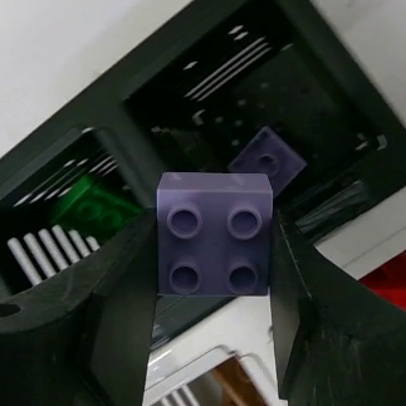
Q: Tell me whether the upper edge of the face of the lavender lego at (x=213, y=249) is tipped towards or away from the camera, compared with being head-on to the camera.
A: towards
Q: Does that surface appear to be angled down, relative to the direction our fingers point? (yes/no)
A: no
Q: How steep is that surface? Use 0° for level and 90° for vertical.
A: 17 deg
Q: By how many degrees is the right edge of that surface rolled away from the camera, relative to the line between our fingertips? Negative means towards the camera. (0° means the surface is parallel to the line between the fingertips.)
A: 3
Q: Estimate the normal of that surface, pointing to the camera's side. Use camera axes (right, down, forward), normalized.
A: [-0.01, 0.25, -0.97]
